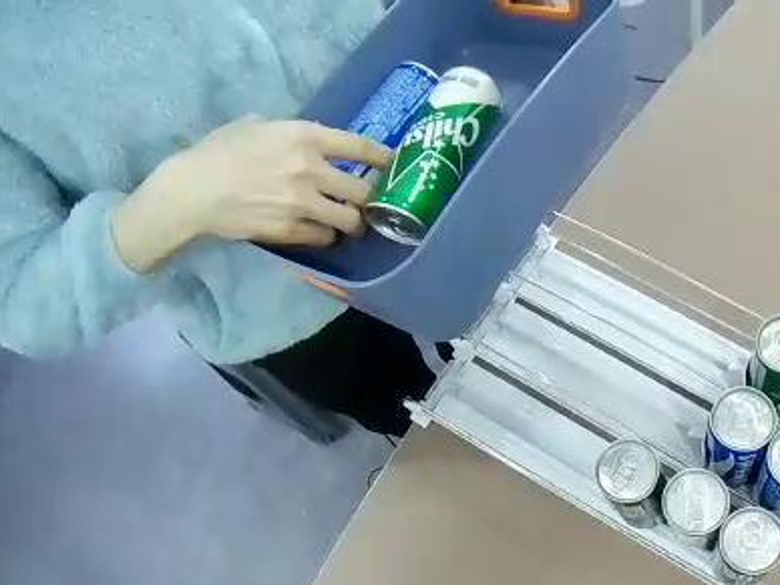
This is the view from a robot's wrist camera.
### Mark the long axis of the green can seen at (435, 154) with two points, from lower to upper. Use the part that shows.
(388, 236) and (486, 74)

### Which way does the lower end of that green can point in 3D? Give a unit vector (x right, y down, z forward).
[-0.44, 0.87, -0.24]

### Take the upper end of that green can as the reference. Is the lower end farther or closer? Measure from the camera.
closer

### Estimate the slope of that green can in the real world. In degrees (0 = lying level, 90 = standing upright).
2 deg

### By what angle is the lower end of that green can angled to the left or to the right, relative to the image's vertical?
to the left by 31 deg

